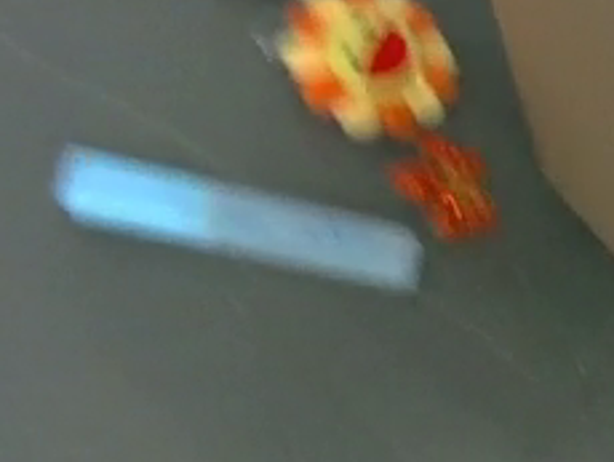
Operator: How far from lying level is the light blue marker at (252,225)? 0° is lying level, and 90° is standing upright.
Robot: 2°.
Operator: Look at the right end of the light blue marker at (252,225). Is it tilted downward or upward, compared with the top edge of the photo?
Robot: Down.
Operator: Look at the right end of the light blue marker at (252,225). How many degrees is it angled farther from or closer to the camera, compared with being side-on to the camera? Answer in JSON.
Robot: {"direction": "farther", "degrees": 1}
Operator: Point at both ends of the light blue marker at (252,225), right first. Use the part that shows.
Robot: (422,264) and (54,180)
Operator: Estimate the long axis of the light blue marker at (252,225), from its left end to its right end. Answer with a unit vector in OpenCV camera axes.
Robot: [0.97, 0.24, 0.06]
